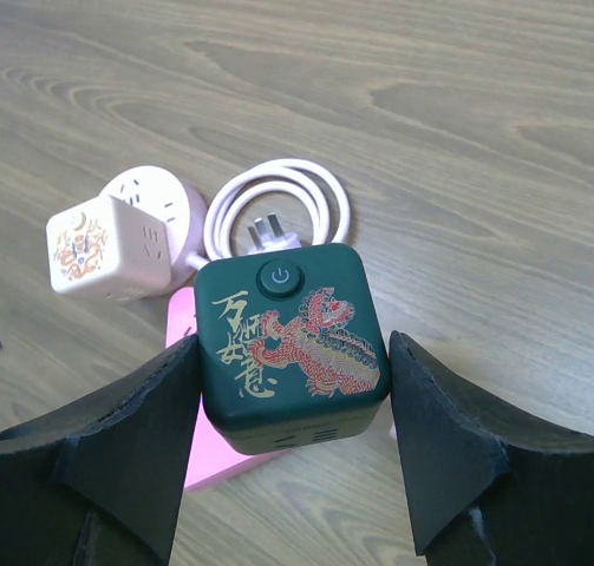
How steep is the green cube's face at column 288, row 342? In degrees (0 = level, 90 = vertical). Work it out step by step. Normal (right, down, forward): [0.01, -0.45, -0.89]
Up: [-0.37, -0.19, -0.91]
Result: 27°
